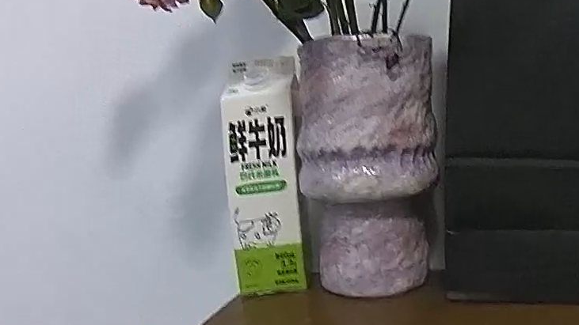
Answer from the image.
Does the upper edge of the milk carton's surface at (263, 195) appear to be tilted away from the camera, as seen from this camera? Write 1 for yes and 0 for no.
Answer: 0
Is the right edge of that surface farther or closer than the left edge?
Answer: closer
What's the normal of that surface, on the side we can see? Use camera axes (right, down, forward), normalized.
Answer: (-0.18, 0.09, -0.98)
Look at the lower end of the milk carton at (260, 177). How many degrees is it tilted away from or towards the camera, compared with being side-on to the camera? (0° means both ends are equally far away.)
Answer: away by 4 degrees
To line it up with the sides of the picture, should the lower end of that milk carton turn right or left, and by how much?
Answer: turn it left by 6 degrees
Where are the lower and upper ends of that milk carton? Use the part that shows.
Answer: (276, 293) and (251, 60)
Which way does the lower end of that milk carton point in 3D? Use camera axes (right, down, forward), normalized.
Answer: (0.12, 0.99, 0.06)
